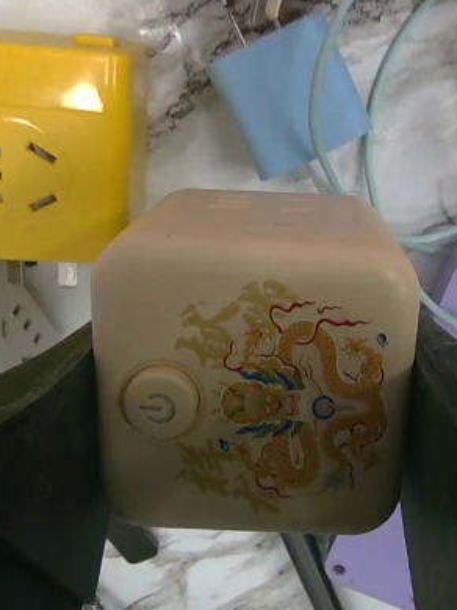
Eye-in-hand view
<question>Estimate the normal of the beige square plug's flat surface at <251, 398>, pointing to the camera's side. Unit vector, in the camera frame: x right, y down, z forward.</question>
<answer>(-0.13, 0.25, -0.96)</answer>
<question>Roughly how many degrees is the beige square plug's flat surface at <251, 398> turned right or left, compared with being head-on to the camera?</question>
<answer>6 deg left.</answer>
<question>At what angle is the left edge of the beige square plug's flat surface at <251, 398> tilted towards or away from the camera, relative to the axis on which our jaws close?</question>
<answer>2 deg away from the camera.</answer>
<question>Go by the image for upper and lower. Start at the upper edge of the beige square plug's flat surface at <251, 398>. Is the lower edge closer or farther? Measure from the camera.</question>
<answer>Farther.</answer>
